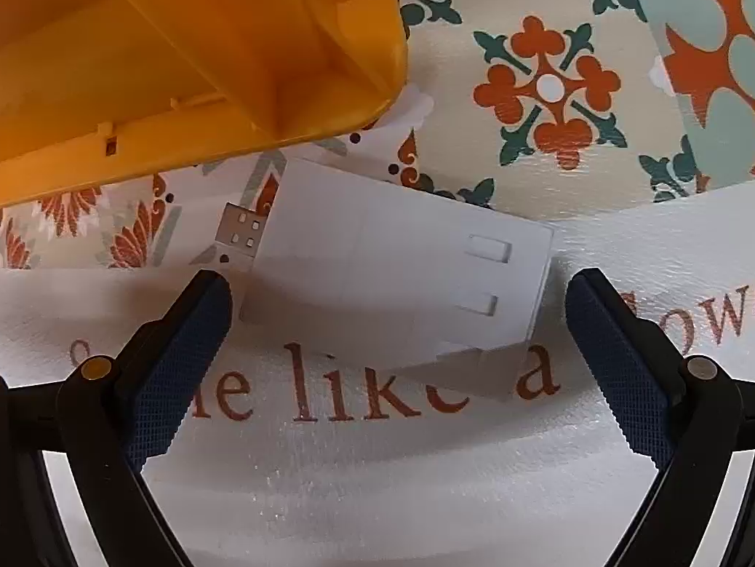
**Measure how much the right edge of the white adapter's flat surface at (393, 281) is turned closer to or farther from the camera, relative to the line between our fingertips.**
5° closer to the camera.

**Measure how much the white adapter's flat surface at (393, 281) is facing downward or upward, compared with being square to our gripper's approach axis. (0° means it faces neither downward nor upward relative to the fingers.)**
29° upward.

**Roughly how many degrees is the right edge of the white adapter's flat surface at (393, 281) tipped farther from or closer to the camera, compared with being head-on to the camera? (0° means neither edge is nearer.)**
5° closer to the camera.

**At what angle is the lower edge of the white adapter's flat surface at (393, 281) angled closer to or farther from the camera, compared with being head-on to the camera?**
2° farther from the camera.

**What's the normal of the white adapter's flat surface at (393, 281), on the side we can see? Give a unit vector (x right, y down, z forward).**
x=-0.12, y=0.04, z=-0.99

